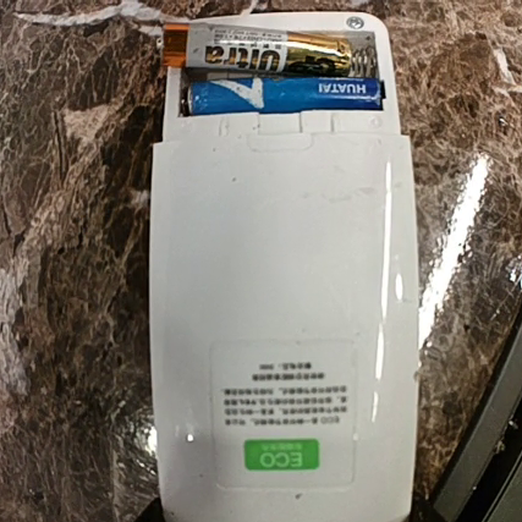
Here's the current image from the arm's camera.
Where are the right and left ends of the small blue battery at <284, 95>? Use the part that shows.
<382, 95> and <186, 102>
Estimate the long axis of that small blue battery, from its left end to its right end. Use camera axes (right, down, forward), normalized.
x=1.00, y=-0.03, z=-0.09
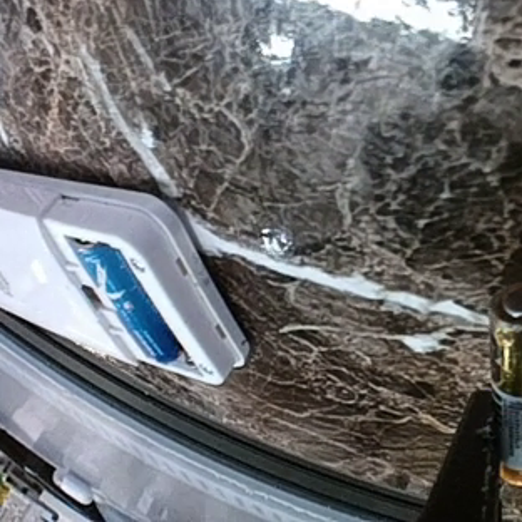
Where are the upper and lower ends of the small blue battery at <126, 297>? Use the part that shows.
<84, 230> and <172, 362>
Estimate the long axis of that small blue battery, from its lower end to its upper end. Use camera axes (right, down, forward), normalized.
x=-0.32, y=-0.70, z=-0.64
